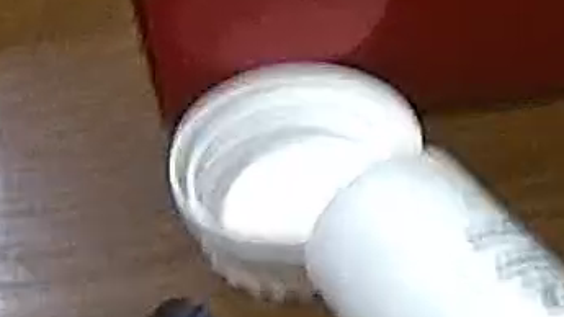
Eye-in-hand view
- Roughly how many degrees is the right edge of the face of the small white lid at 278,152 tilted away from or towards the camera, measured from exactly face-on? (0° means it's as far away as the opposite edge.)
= Towards by 13 deg.
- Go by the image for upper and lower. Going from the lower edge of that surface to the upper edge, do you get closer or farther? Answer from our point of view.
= Farther.
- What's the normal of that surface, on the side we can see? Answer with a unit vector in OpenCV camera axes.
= x=-0.17, y=-0.66, z=-0.74
